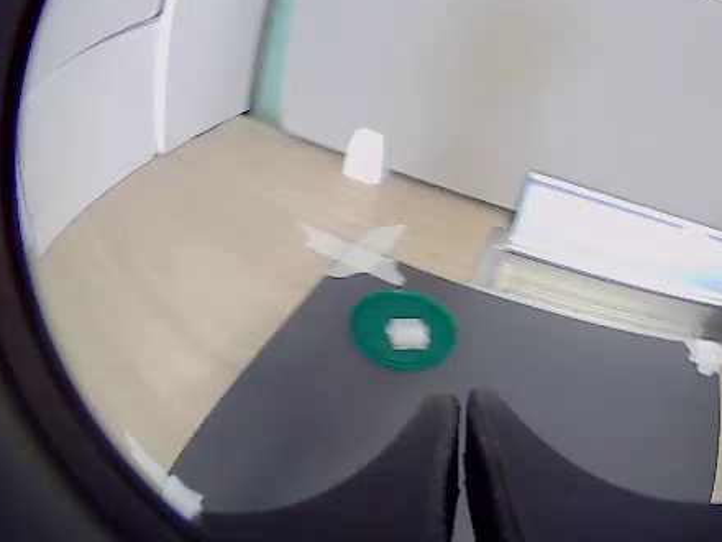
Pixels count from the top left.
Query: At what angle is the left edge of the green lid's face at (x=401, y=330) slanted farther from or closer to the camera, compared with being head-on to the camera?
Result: 7 degrees closer.
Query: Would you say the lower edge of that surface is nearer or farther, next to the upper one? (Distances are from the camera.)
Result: Nearer.
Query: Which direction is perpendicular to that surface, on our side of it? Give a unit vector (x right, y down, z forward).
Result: (0.05, -0.74, -0.67)
